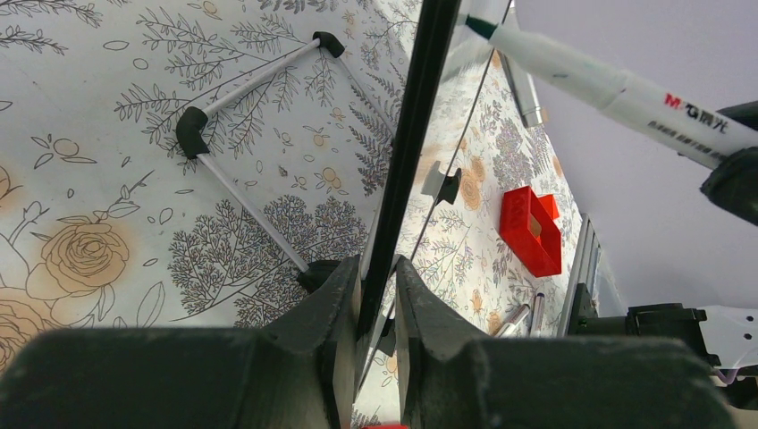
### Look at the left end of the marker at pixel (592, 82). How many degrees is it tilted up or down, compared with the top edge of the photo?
up by 27 degrees

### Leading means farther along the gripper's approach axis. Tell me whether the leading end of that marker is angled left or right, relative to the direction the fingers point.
left

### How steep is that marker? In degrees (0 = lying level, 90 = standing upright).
34 degrees

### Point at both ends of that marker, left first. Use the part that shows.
(467, 18) and (741, 158)

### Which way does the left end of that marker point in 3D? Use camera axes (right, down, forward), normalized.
(-0.88, -0.47, 0.05)

